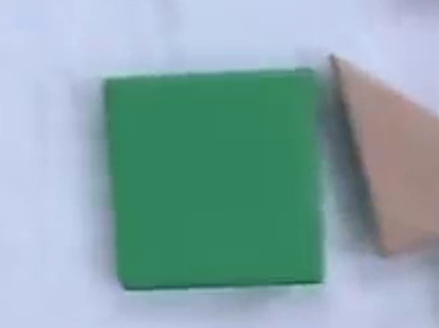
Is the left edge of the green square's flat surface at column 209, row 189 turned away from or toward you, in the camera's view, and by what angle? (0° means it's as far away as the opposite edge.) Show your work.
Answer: Normal (right, down, forward): (-0.08, 0.01, -1.00)
Result: 5° away
